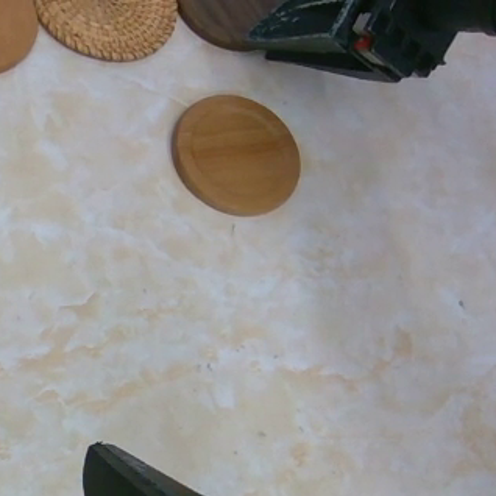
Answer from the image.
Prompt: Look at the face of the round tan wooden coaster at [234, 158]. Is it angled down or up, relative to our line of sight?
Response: up

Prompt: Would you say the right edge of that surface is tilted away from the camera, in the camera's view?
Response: yes

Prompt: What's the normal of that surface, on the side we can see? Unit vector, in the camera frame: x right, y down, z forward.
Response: [0.54, -0.39, -0.74]

